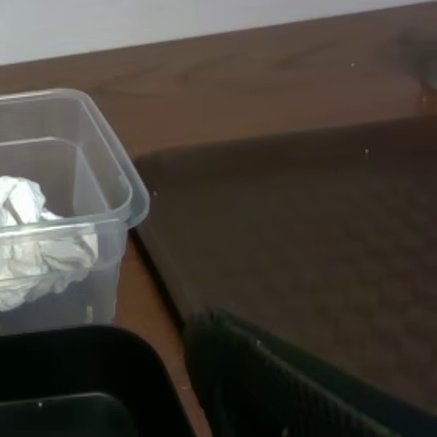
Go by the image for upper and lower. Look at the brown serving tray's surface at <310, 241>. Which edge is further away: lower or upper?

The upper edge

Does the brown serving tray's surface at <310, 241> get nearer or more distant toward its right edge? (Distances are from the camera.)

More distant

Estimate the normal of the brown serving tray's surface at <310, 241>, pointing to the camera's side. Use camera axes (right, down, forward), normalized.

x=0.16, y=-0.77, z=-0.62

